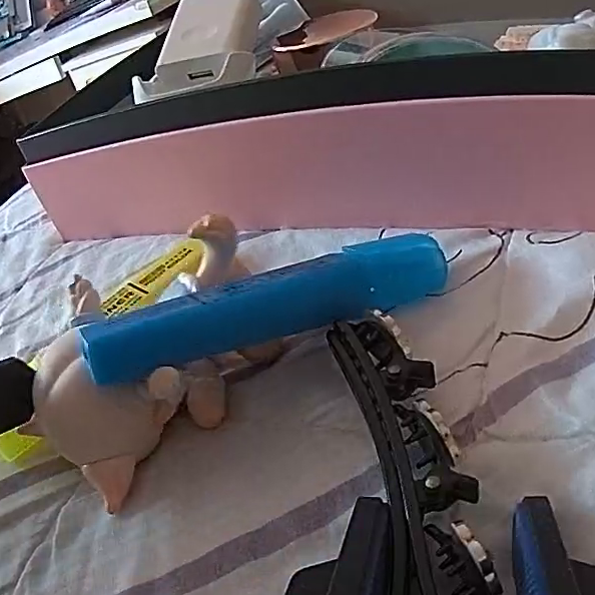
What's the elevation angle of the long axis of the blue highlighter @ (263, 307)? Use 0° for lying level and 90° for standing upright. 16°
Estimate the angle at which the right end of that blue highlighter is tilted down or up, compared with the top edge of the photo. 16° up
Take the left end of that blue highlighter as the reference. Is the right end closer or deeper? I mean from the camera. deeper
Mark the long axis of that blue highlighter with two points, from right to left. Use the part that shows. (446, 259) and (84, 360)
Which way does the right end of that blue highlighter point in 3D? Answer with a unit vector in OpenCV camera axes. [0.93, -0.25, 0.28]
